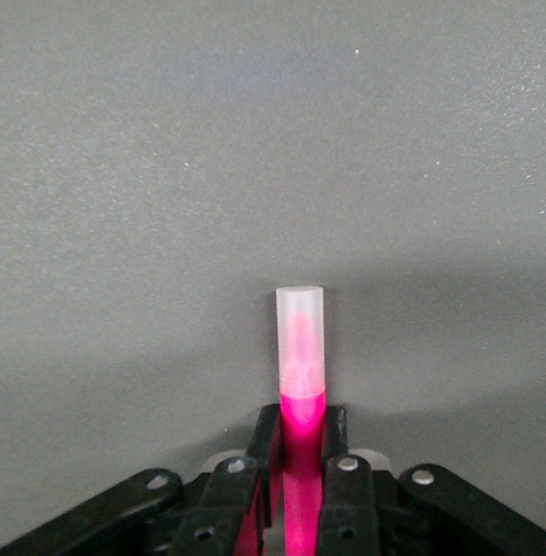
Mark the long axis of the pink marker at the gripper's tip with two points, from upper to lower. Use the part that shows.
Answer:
x=301, y=287 and x=301, y=555
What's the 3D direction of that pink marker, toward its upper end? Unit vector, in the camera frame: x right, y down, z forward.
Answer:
(0.00, -1.00, 0.01)
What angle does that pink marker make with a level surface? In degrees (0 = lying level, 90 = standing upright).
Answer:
6 degrees
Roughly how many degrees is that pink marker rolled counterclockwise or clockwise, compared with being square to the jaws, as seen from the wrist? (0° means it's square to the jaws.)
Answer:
1 degree CW
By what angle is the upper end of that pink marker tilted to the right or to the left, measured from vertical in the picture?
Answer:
0 degrees
